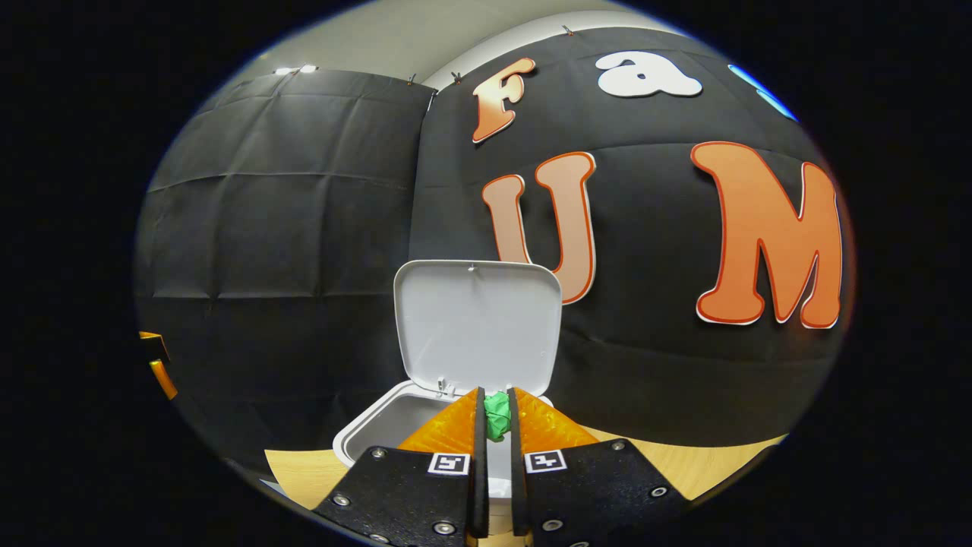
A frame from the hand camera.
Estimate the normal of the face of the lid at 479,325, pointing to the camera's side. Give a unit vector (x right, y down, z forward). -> x=-0.16, y=0.15, z=-0.98
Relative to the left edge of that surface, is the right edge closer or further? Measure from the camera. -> Closer.
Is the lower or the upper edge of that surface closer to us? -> The upper edge.
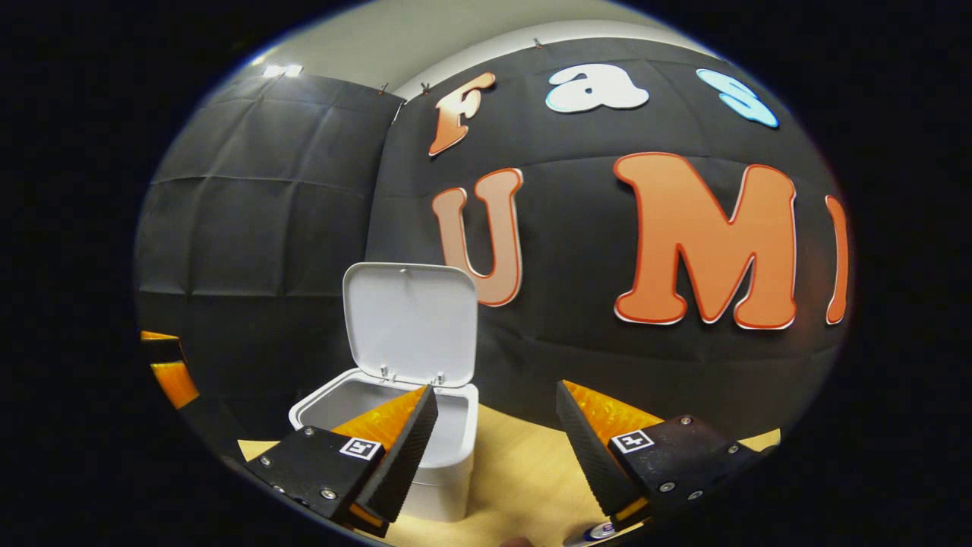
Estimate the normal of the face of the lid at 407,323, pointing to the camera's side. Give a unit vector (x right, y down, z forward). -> x=0.00, y=0.10, z=-1.00
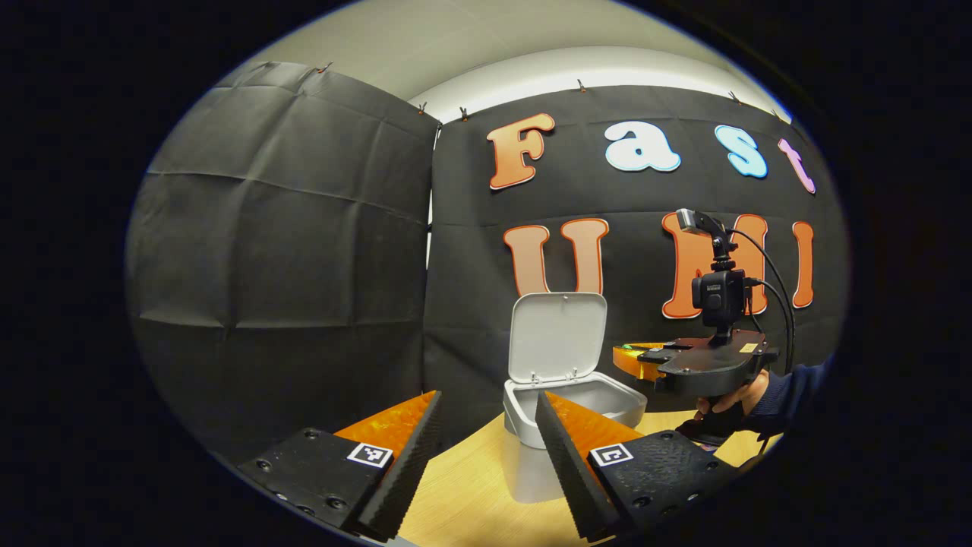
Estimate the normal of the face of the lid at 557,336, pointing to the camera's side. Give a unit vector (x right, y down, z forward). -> x=0.13, y=0.07, z=-0.99
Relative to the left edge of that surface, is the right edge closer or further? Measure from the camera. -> Further.
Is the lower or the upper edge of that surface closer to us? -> The upper edge.
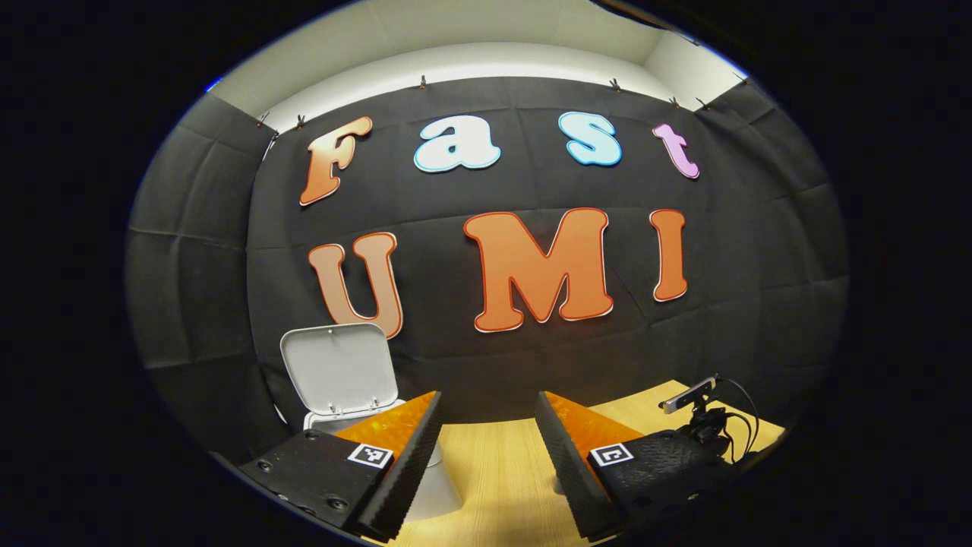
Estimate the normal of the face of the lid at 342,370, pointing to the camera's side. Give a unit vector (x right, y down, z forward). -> x=0.62, y=0.03, z=-0.78
